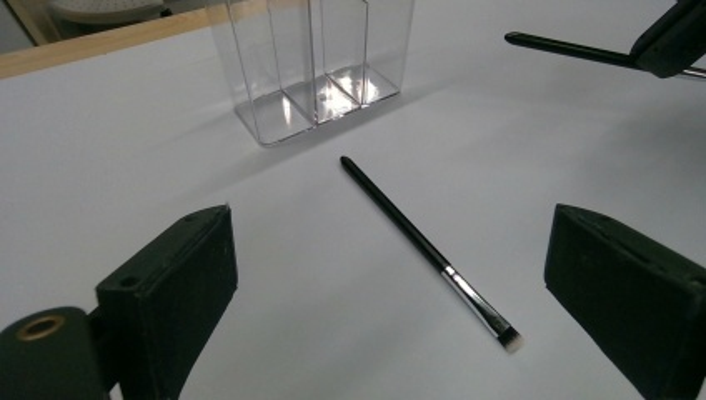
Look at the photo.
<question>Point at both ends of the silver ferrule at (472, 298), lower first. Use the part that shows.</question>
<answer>(503, 331) and (444, 268)</answer>
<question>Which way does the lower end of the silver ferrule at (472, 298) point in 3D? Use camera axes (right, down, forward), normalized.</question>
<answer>x=0.58, y=0.66, z=-0.48</answer>
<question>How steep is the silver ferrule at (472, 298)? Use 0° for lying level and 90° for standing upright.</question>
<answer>2°</answer>
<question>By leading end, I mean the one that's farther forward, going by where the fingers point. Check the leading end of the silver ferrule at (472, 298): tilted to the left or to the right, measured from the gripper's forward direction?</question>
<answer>left</answer>
